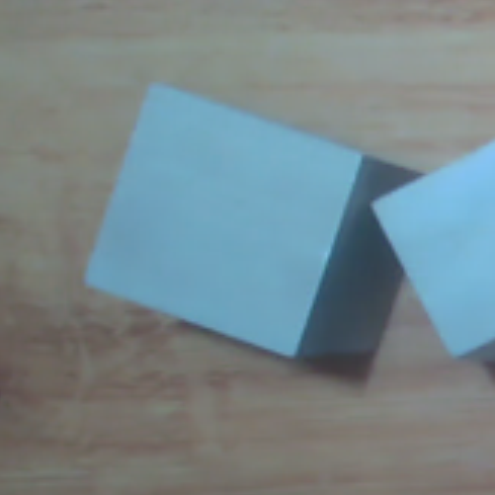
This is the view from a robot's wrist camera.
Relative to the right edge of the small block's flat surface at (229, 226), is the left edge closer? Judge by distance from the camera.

No.

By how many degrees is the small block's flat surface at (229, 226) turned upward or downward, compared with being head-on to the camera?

4 degrees up.

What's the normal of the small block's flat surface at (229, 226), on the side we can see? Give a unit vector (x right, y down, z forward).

(-0.43, -0.04, -0.90)

